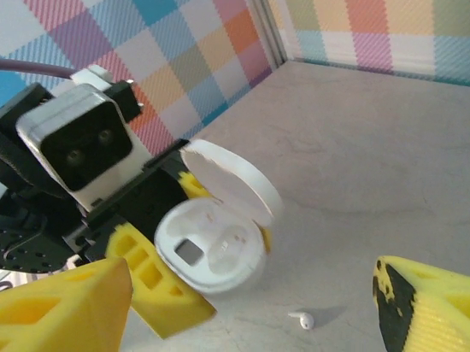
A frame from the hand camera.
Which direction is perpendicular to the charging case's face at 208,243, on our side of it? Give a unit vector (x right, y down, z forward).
x=-0.28, y=-0.68, z=-0.68

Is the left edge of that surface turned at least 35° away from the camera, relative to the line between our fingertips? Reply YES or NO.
NO

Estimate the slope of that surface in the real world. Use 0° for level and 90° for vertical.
7°

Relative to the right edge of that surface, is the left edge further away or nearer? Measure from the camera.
further away

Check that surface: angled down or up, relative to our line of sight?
up

